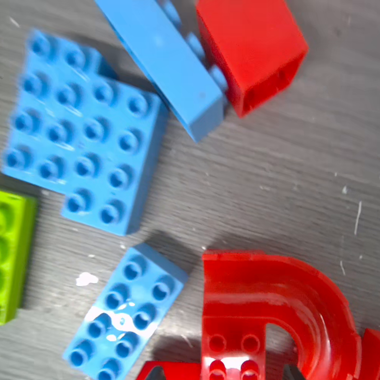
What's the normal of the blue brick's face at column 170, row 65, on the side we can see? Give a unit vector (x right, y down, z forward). (-0.16, -0.06, -0.98)
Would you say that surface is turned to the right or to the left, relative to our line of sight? To the left
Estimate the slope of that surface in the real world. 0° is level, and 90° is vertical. 1°
